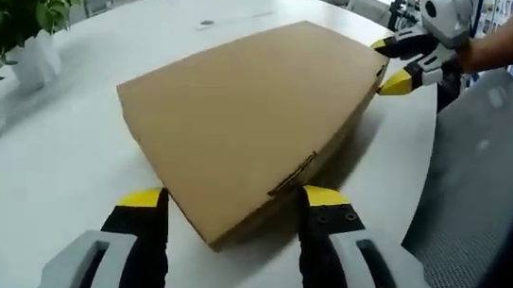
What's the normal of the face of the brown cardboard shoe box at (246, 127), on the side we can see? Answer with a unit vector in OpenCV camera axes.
[0.09, -0.58, -0.81]
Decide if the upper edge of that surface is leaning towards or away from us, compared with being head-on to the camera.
Away
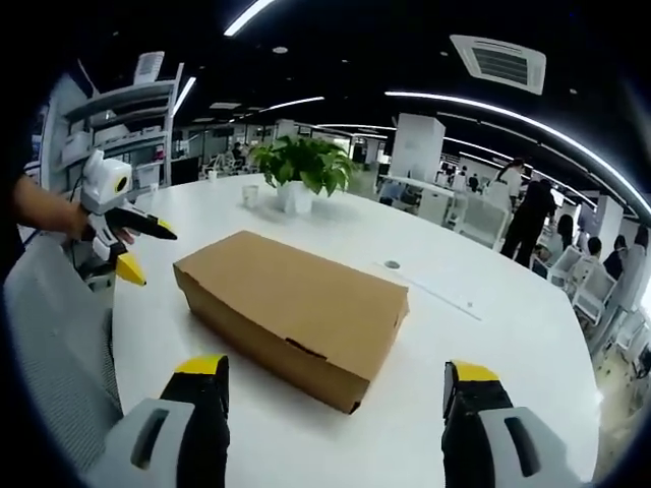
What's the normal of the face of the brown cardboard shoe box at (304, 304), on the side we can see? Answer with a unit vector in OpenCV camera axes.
[0.10, -0.90, -0.42]
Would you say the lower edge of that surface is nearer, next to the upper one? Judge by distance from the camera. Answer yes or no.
Yes
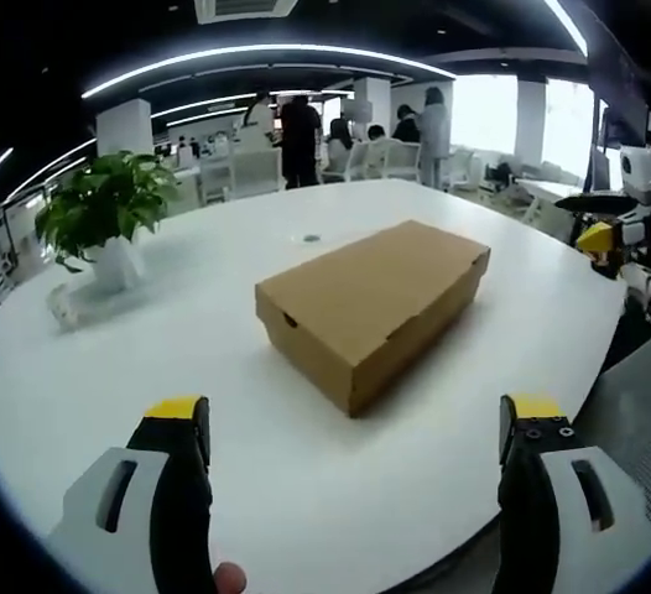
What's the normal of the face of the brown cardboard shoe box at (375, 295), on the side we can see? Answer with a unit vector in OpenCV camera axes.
[-0.06, -0.80, -0.60]
